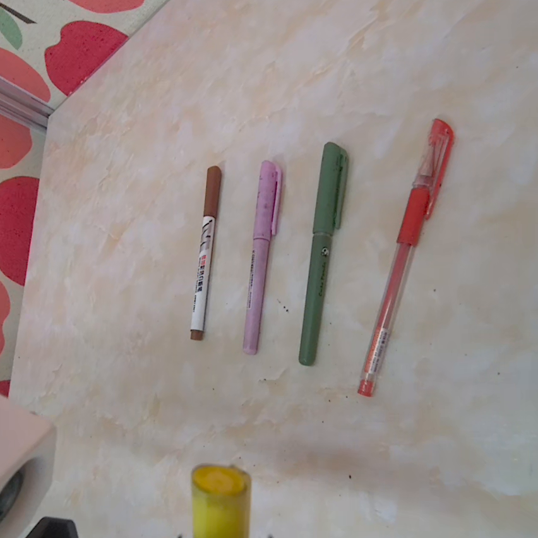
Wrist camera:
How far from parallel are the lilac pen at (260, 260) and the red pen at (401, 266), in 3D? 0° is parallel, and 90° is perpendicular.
11 degrees
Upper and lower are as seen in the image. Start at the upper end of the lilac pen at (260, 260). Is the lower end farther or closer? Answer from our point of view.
closer
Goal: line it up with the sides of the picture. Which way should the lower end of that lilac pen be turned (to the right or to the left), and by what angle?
turn it 7 degrees right
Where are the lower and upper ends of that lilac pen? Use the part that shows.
(248, 354) and (273, 161)
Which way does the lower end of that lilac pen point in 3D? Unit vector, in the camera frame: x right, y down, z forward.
x=-0.12, y=0.97, z=-0.21
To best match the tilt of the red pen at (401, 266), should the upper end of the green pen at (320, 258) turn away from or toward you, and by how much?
turn it 5 degrees toward me
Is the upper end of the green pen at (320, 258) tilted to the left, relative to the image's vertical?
nope
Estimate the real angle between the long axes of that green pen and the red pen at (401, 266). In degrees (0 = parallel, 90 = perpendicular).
9 degrees
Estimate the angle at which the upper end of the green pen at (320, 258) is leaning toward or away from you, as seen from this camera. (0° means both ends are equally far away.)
13 degrees away
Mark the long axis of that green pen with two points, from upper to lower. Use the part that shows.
(338, 142) and (304, 364)
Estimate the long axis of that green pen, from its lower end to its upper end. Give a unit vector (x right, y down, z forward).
x=0.15, y=-0.97, z=0.18
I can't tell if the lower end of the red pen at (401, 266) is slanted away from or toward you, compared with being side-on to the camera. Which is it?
toward
